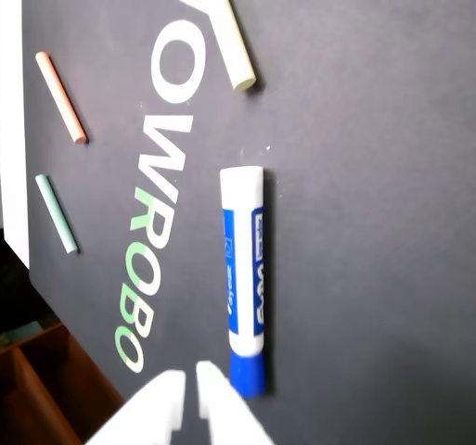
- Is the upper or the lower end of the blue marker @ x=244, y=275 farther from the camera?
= The lower end.
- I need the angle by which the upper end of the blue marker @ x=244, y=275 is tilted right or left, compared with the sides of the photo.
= Left by 1°.
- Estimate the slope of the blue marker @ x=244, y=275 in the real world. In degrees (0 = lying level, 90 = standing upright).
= 1°.
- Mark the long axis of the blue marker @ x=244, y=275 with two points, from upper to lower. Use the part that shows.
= x=243, y=166 and x=246, y=397
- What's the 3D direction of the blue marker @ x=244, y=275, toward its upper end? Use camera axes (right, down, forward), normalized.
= x=-0.01, y=-0.97, z=-0.25
